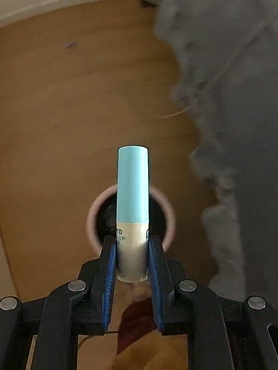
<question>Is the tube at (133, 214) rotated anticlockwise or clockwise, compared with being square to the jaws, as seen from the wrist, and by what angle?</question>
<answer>0°</answer>
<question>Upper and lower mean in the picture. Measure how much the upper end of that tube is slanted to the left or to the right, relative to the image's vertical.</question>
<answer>0°</answer>
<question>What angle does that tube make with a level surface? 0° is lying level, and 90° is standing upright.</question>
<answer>1°</answer>
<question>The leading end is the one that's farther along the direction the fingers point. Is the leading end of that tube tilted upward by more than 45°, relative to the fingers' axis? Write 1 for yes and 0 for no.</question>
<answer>1</answer>
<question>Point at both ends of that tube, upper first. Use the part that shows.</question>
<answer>(133, 145) and (132, 283)</answer>
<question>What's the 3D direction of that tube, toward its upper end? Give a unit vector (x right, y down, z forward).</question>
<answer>(0.00, -0.99, 0.11)</answer>
